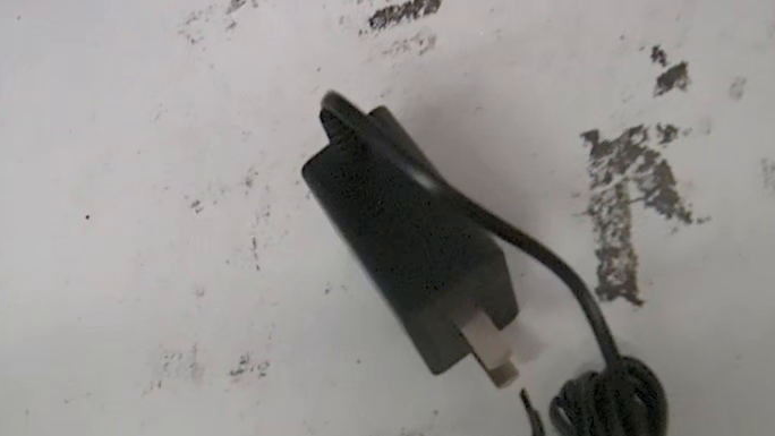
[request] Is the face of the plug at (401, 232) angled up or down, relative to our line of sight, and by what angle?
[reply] Up by 28°.
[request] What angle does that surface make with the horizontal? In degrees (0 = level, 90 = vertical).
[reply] 3°.
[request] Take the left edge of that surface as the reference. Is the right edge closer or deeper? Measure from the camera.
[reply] Closer.
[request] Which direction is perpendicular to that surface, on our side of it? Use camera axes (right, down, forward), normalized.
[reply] (-0.33, -0.46, -0.82)
